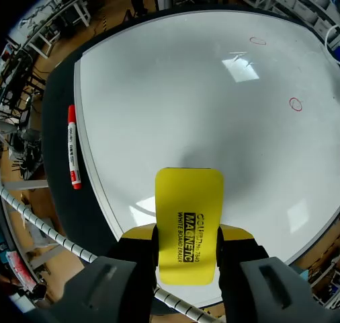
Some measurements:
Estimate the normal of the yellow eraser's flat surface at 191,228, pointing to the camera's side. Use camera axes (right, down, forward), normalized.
[-0.13, -0.06, -0.99]
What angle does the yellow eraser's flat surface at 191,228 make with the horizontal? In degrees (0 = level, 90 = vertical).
1 deg
